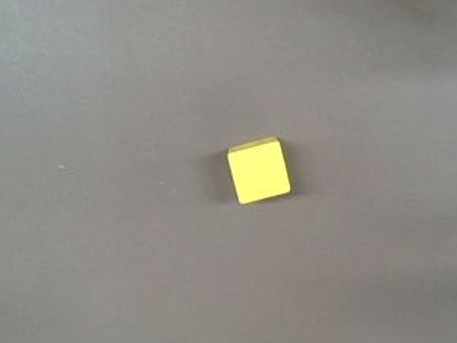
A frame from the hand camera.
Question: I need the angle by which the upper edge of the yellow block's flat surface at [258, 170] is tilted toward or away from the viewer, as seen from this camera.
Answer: toward by 7 degrees

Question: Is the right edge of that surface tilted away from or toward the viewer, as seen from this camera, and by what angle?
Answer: 0 degrees

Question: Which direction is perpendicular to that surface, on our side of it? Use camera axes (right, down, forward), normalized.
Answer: (-0.04, 0.12, -0.99)

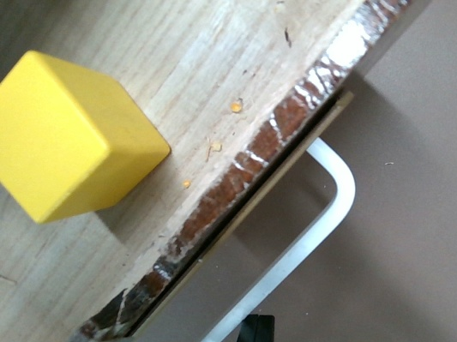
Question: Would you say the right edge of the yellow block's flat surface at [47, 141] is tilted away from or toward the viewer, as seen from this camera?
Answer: toward

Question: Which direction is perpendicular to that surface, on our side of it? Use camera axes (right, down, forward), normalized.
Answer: (-0.31, 0.02, -0.95)

